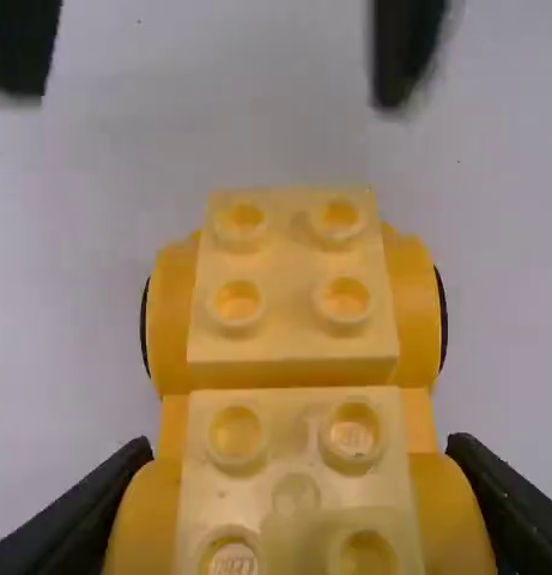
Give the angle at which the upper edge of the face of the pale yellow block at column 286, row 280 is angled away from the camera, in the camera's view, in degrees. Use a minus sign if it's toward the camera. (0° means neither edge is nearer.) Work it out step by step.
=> Normal (right, down, forward): [-0.04, -0.43, -0.90]
Result: 26
